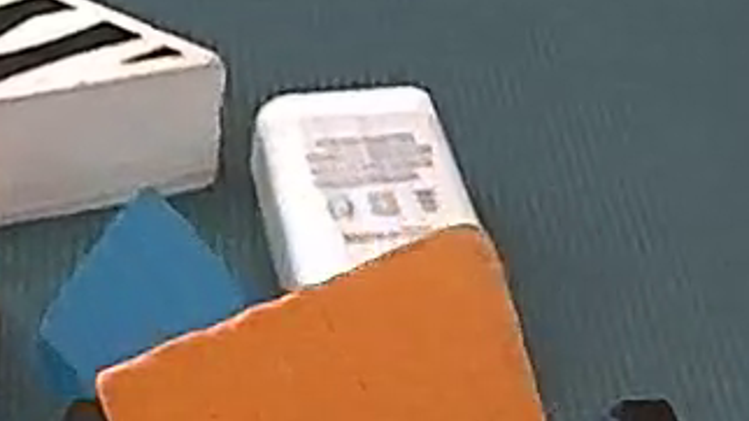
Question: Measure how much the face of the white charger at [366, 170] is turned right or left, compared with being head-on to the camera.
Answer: right by 8 degrees

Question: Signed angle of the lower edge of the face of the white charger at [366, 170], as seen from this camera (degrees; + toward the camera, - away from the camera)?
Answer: 44

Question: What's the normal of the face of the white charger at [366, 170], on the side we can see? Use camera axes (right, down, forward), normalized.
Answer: x=0.10, y=-0.67, z=-0.74

